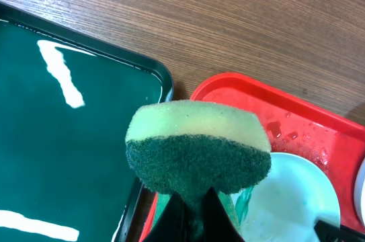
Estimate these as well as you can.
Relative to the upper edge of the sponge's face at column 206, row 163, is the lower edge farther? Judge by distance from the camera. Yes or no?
Yes
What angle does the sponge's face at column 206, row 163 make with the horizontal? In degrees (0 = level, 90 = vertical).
23 deg
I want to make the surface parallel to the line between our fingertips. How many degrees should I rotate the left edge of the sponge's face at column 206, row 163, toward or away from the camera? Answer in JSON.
{"turn": "away", "degrees": 5}
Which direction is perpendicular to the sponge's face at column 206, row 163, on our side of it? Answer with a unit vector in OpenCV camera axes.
x=0.03, y=0.42, z=-0.91
